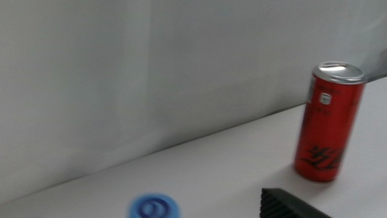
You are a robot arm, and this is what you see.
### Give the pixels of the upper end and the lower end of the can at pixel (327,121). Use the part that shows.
(342,62) and (312,180)

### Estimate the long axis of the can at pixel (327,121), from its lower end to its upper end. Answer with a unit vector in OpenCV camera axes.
x=0.06, y=-0.86, z=-0.50

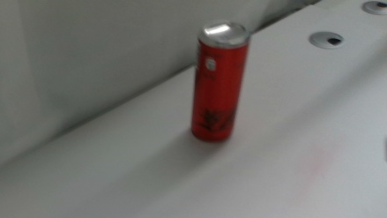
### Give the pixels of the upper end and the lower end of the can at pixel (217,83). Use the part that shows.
(225,21) and (211,141)

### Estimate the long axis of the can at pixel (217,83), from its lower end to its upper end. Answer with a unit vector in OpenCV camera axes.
x=0.05, y=-0.84, z=-0.55

